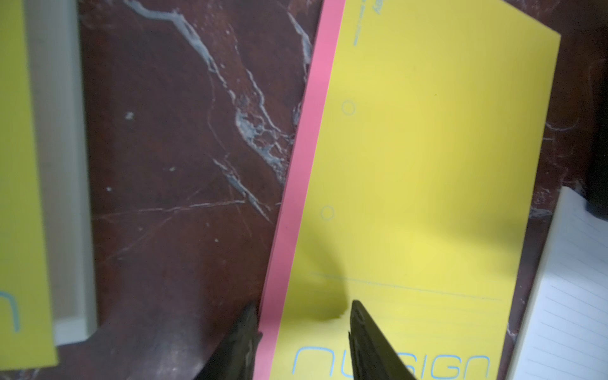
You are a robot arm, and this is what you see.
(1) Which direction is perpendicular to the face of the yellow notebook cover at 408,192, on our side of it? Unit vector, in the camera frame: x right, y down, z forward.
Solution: [0.24, 0.05, -0.97]
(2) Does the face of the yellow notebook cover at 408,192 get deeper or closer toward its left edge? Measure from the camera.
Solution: closer
